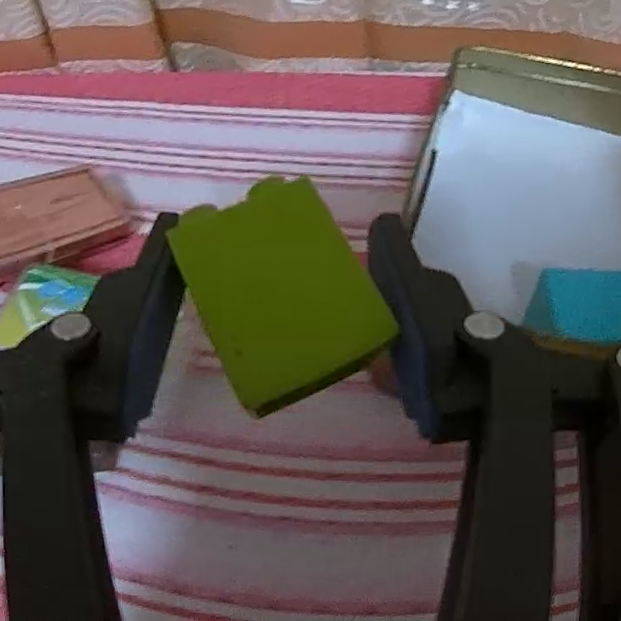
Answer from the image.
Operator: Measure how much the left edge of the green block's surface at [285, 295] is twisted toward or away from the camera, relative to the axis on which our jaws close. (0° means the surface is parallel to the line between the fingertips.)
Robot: Away by 2 degrees
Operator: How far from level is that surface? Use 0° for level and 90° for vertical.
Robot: 18 degrees
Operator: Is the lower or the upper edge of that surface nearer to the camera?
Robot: Lower
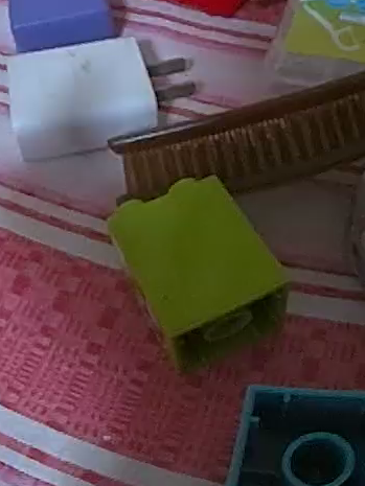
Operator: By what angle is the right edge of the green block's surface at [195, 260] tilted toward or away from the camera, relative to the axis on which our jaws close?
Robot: Toward by 4 degrees
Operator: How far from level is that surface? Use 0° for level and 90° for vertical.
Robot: 1 degree
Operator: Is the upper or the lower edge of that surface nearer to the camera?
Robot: Lower
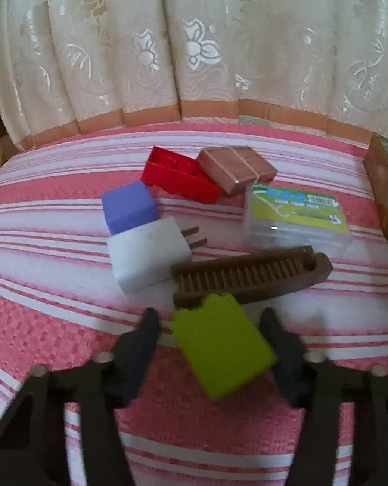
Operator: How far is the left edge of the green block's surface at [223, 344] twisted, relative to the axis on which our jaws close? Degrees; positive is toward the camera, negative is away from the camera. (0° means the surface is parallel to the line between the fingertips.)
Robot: -10
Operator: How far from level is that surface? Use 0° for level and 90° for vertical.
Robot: 9 degrees
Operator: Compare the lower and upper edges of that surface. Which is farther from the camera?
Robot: Upper
